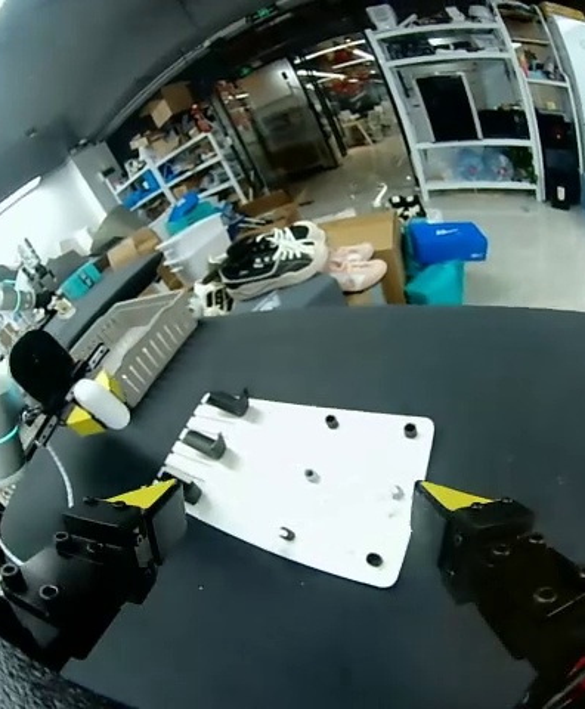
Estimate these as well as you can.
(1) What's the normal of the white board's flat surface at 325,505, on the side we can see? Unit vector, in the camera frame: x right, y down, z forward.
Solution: [-0.37, -0.69, -0.62]
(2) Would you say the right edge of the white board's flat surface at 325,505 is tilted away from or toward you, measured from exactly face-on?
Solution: toward
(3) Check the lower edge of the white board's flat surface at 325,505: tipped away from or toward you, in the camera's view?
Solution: toward
